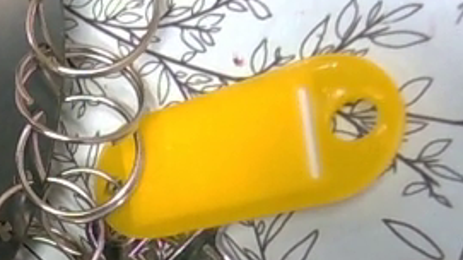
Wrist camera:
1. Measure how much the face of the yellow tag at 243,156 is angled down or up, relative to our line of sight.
4° up
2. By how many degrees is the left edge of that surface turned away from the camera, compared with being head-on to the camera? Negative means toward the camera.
15
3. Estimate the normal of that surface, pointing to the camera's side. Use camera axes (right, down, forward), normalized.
(-0.27, -0.11, -0.96)
